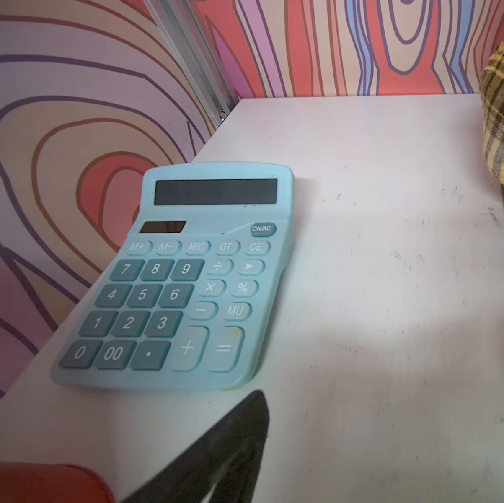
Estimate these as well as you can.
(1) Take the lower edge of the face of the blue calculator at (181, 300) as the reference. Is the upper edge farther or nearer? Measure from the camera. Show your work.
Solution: Normal (right, down, forward): x=-0.45, y=-0.49, z=-0.75
Result: Farther
